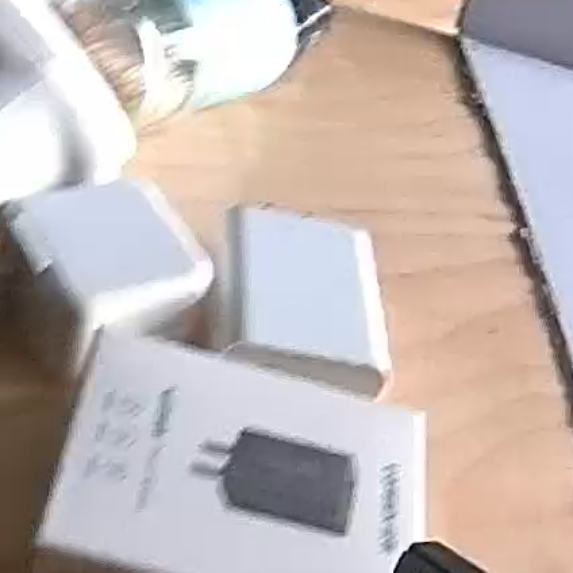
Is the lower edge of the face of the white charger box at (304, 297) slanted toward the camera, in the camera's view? yes
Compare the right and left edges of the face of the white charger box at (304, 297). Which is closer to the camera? left
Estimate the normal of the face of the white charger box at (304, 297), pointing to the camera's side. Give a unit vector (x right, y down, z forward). x=0.28, y=-0.71, z=-0.65
